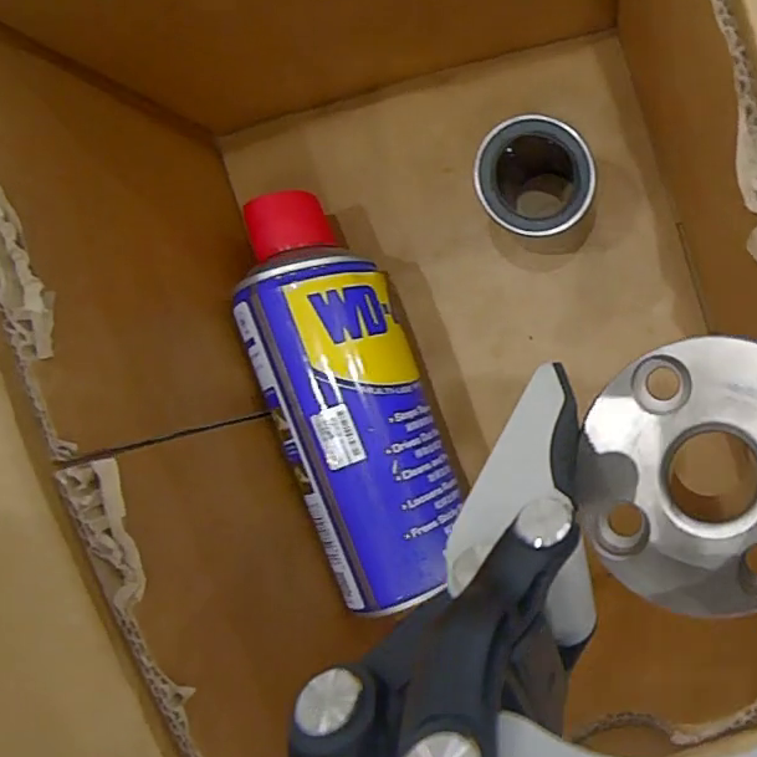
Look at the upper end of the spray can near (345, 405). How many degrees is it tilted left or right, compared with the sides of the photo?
left by 18°

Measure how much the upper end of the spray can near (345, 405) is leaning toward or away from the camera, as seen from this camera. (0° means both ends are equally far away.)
away by 1°

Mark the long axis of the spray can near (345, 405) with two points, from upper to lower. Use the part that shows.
(276, 192) and (413, 605)

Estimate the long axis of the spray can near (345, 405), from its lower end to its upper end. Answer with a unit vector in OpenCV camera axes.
x=-0.29, y=-0.96, z=0.05

